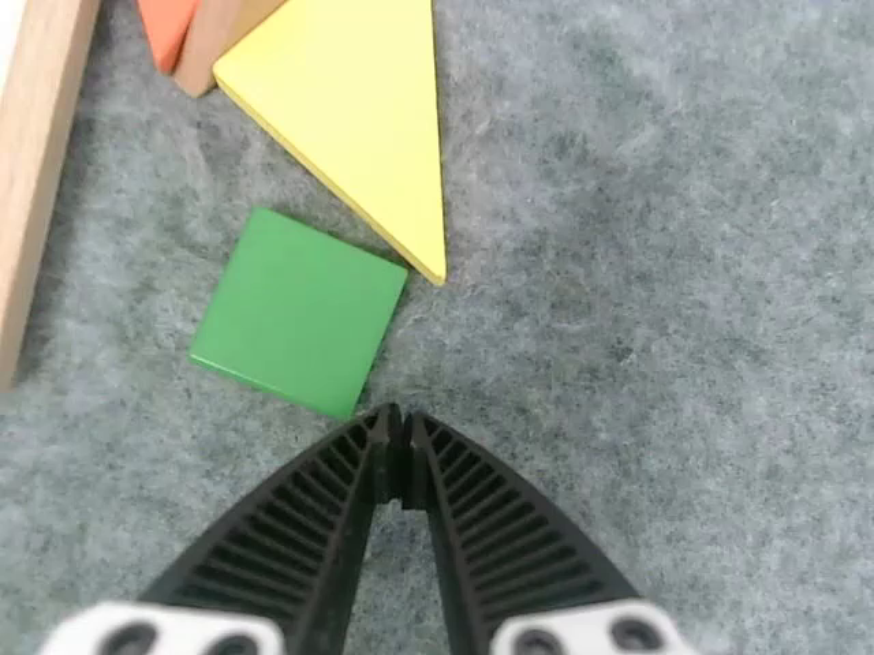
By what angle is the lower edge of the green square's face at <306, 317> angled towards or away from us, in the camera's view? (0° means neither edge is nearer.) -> Towards us by 7°.
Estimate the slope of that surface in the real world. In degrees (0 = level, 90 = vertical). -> 1°.
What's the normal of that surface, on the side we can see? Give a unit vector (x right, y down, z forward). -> (0.22, -0.10, -0.97)
